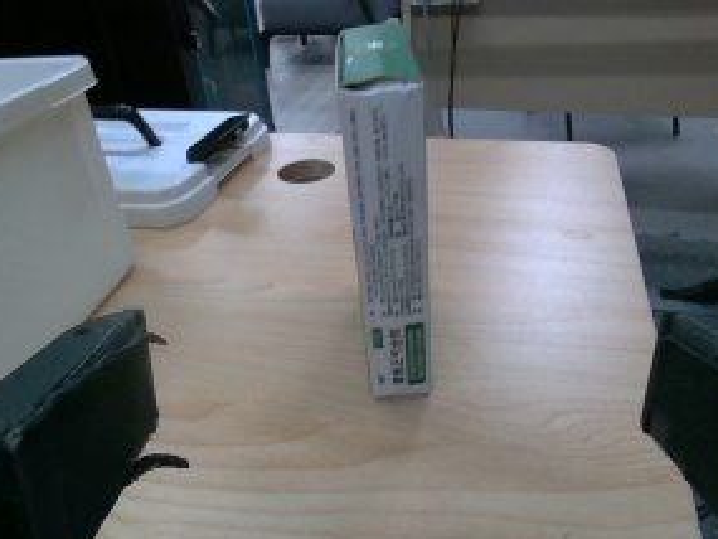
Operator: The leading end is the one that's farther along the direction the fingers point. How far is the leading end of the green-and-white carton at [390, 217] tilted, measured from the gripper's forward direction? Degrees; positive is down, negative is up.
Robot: 72
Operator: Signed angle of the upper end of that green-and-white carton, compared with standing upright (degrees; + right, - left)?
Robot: -2
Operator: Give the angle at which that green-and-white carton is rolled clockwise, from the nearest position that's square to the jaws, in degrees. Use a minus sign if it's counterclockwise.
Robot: -6
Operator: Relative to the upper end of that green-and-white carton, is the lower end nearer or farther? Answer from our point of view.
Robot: Farther.
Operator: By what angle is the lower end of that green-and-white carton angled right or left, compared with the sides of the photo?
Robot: Right by 4°.
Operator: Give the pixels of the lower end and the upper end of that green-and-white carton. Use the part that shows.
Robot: [402, 396] and [377, 20]
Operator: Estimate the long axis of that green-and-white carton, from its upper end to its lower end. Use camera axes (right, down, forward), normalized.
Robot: (0.09, 0.84, 0.54)
